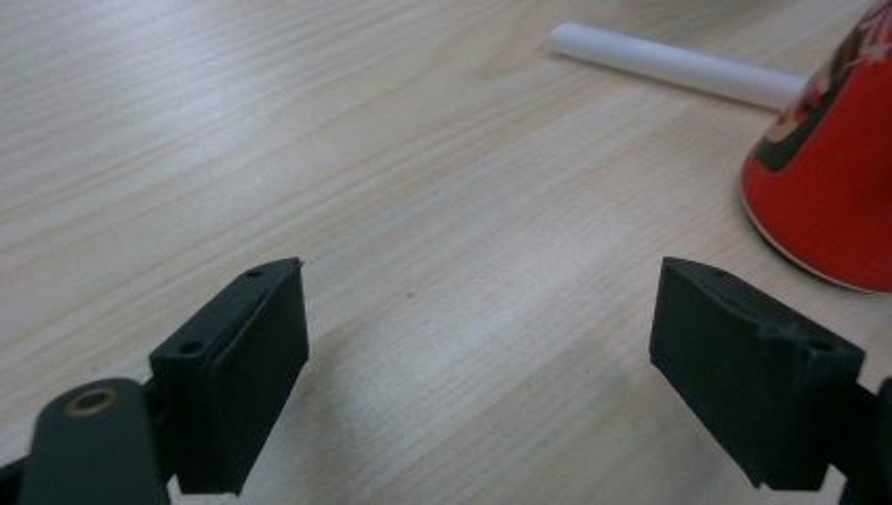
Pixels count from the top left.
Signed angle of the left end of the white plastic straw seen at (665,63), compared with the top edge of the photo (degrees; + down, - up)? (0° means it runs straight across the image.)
-15
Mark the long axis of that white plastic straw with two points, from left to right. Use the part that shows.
(549,33) and (798,98)
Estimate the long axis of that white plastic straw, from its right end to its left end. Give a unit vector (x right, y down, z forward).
x=-0.93, y=-0.33, z=0.17
